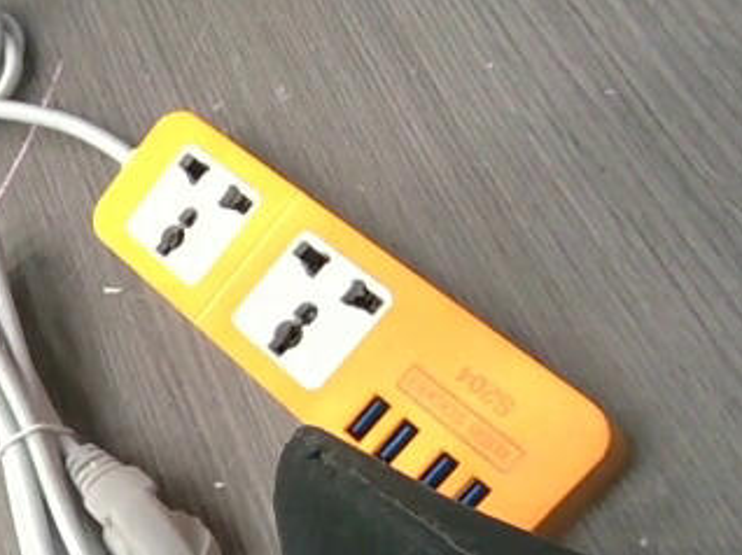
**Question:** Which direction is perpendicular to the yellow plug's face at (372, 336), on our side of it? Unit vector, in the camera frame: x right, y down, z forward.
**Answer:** x=-0.29, y=-0.26, z=-0.92

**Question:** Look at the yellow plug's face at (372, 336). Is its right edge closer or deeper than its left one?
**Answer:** Closer.

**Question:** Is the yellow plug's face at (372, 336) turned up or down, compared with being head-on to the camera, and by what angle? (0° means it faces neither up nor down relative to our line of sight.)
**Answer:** 13° up.

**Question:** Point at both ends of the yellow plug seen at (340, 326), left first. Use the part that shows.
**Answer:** (128, 161) and (579, 512)

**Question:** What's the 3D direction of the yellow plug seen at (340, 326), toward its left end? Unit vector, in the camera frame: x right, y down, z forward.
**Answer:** x=-0.73, y=-0.56, z=0.39

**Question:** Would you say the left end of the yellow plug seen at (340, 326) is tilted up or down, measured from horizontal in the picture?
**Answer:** Up.

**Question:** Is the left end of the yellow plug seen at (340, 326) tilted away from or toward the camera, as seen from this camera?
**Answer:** Away from the camera.

